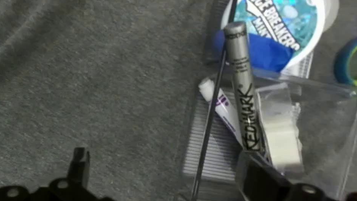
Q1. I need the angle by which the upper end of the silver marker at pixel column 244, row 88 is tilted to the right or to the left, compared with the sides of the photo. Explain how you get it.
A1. Ends: upper column 233, row 22; lower column 254, row 152
Result: 9° to the left

